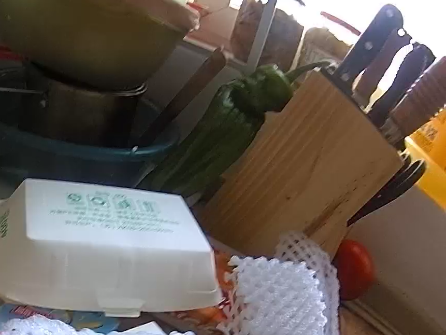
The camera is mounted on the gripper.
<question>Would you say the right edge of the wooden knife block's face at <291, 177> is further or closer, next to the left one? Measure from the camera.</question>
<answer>Closer.</answer>
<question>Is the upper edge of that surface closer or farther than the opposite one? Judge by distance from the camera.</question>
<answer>Closer.</answer>
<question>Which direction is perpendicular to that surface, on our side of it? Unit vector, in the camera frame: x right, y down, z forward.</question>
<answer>[-0.32, 0.25, -0.91]</answer>
